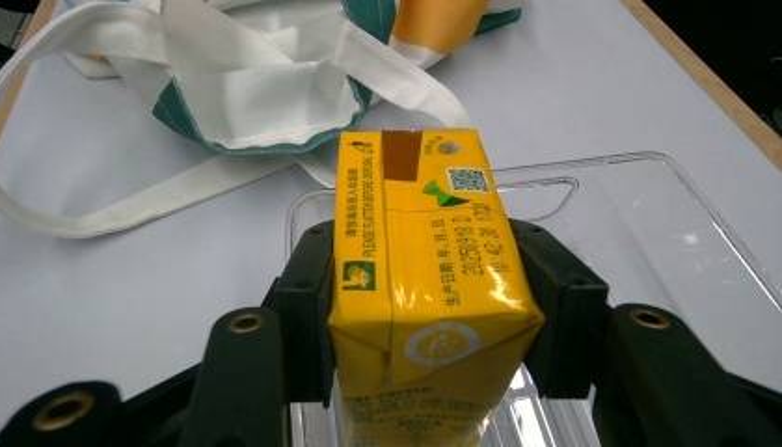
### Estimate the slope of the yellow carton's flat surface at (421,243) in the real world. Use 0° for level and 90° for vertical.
6 deg.

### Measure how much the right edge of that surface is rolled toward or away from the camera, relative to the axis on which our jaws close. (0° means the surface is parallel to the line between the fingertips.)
0 deg.

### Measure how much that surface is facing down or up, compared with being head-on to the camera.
35 deg up.

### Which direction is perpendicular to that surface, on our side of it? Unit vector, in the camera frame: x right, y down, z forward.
x=0.02, y=-0.61, z=-0.79

